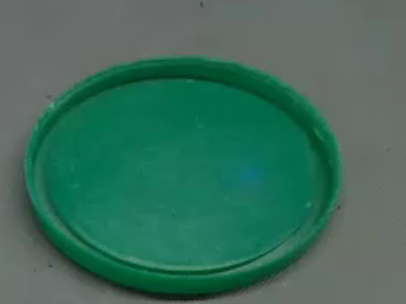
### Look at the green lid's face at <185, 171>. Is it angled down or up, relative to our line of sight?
up

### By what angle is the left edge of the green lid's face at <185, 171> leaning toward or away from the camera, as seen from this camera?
6 degrees toward

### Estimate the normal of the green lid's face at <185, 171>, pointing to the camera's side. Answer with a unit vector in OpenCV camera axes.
(0.08, -0.73, -0.68)

